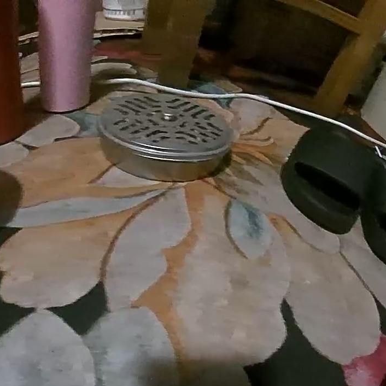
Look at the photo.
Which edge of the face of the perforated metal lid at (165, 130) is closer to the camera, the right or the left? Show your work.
Normal (right, down, forward): [0.22, -0.75, -0.63]
Result: Left
